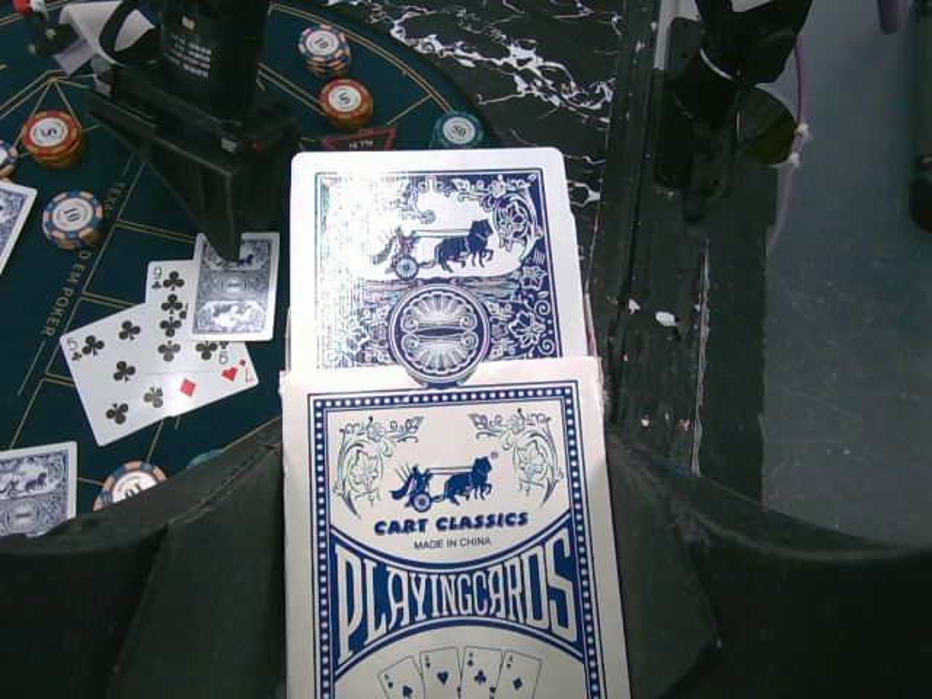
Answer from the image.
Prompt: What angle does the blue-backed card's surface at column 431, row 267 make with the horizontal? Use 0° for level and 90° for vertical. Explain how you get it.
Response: Normal (right, down, forward): x=0.07, y=-0.29, z=-0.96
Up: x=0.14, y=-0.31, z=-0.94
Result: 5°

